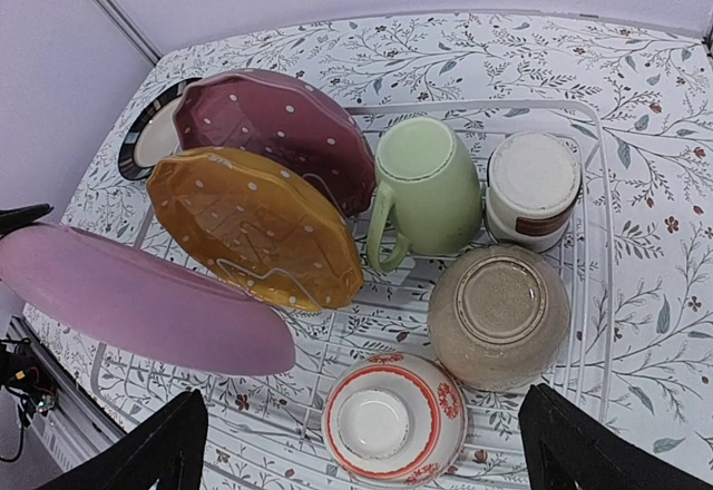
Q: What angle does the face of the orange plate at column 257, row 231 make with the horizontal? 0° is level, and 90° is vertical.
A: 71 deg.
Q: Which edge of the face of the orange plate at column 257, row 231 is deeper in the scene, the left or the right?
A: Left.
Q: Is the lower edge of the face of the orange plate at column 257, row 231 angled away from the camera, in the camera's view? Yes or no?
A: Yes.
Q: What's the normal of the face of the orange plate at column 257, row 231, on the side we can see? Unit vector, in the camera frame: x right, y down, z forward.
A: (-0.31, 0.74, -0.59)
